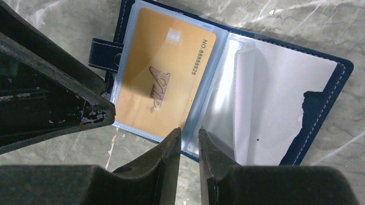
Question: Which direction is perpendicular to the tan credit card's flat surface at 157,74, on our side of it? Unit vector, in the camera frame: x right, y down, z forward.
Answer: (-0.19, 0.23, -0.95)

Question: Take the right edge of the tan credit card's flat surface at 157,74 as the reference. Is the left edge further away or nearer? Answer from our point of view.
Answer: Further away.

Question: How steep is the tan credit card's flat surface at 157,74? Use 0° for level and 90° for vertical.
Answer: 11 degrees.

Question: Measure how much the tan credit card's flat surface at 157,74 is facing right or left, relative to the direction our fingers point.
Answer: 8 degrees left.

